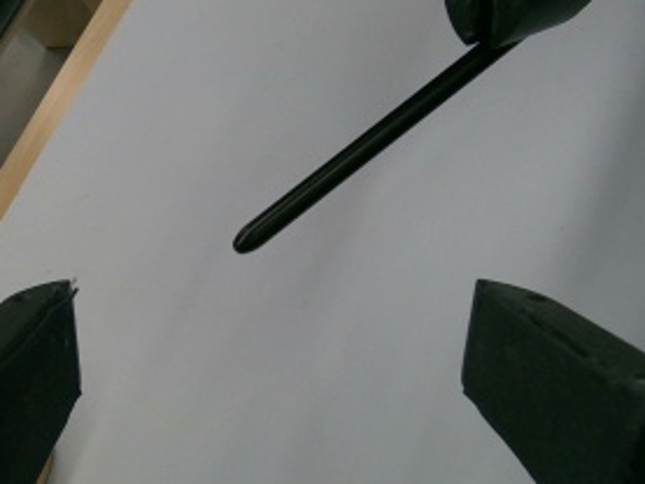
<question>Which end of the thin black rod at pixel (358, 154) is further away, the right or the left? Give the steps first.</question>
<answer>Ends: right (508, 35); left (236, 250)
Axis, left to right (right, down, forward): (0.77, -0.61, 0.19)
Result: right</answer>
